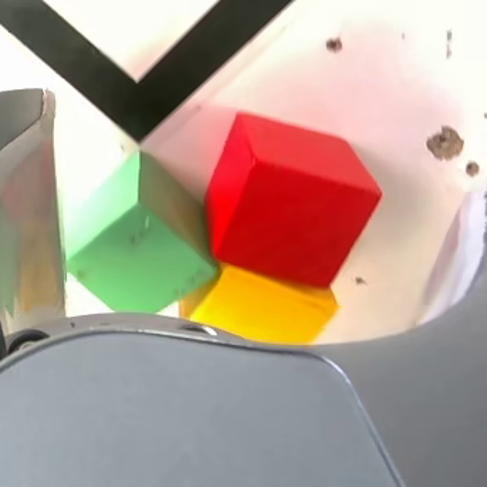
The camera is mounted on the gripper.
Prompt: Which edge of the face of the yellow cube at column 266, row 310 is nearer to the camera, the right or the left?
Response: The left edge.

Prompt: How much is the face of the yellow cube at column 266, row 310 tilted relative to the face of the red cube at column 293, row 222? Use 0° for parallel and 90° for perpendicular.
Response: 3 deg.

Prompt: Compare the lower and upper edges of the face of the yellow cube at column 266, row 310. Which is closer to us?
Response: The upper edge.

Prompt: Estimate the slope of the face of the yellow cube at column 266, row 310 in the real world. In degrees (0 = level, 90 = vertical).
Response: 2 deg.

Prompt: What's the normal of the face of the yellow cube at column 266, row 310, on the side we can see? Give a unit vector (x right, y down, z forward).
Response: [0.12, 0.54, -0.83]

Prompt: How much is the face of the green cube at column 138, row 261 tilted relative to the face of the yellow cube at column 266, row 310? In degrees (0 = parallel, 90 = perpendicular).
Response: 3 deg.

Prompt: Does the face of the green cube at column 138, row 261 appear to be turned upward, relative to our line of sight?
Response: No.

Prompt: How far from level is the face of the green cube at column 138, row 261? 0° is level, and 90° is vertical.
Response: 1 deg.

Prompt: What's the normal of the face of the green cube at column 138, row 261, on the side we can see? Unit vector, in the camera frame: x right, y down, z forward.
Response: [0.13, 0.59, -0.80]

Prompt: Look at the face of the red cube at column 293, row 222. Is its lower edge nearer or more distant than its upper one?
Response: More distant.

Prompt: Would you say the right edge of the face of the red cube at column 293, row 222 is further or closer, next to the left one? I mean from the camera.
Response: Further.

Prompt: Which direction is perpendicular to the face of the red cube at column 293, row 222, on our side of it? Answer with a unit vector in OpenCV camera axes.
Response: [0.11, 0.59, -0.80]

